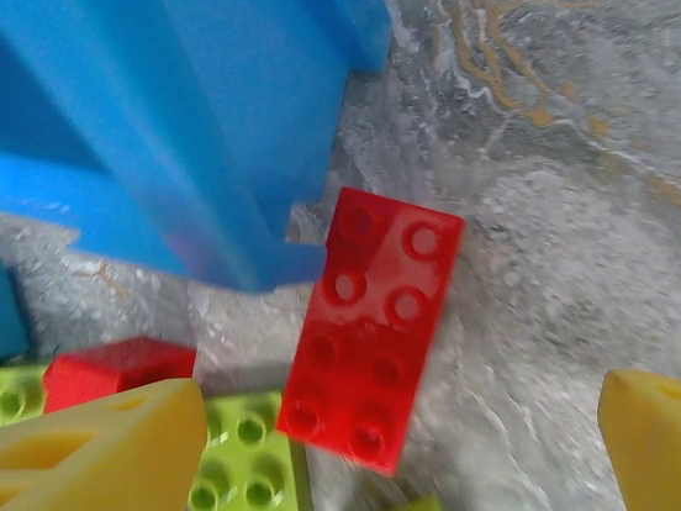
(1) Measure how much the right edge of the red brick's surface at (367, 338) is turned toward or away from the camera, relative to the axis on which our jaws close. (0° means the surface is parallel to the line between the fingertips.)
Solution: 8 deg toward the camera
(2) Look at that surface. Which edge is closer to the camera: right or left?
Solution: the right edge
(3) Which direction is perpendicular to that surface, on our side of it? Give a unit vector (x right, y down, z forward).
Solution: [-0.26, 0.04, -0.96]
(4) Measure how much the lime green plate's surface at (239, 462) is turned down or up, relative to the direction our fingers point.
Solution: 30 deg up
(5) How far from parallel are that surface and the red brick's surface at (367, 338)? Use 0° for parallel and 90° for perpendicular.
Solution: 2 deg
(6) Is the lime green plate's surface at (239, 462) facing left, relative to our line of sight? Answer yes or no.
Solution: yes
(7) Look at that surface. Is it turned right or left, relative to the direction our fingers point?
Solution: left
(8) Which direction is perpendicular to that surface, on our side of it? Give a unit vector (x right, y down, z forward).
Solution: [-0.29, 0.01, -0.96]
